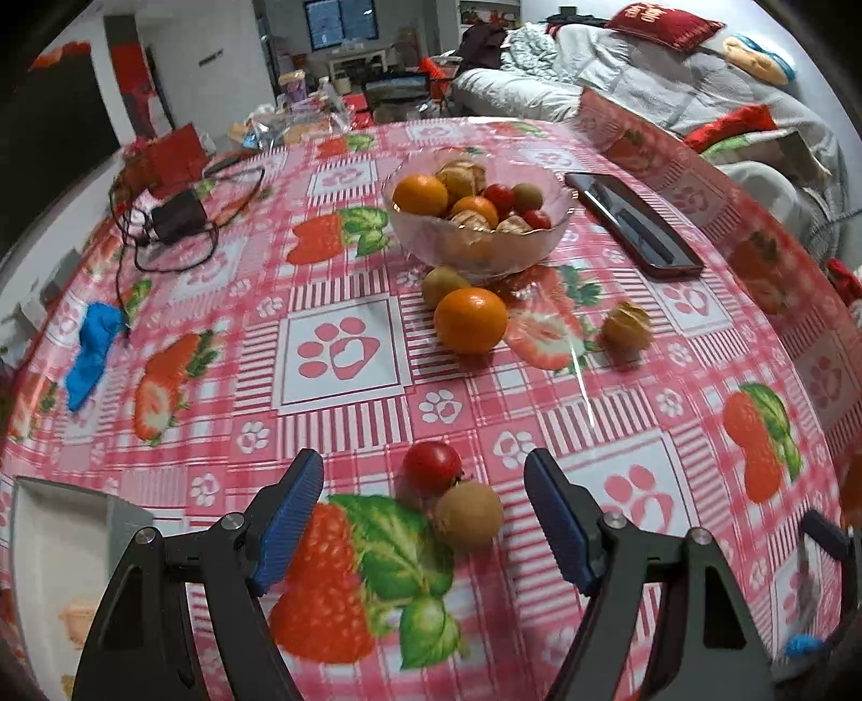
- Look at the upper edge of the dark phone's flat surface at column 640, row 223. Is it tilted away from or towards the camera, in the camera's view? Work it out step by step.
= Normal (right, down, forward): [-0.07, -0.58, -0.81]
Result: Away
